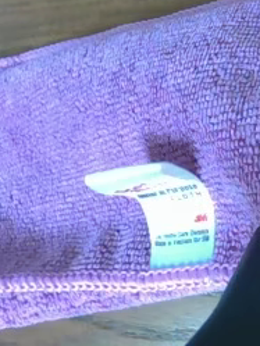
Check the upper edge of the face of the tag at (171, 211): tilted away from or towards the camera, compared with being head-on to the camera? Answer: Towards.
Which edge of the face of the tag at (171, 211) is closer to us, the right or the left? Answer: Right.
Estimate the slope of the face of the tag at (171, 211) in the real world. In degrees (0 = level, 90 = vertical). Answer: 18 degrees.
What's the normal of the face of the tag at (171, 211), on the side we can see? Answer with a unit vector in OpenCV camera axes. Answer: [-0.65, 0.23, -0.72]
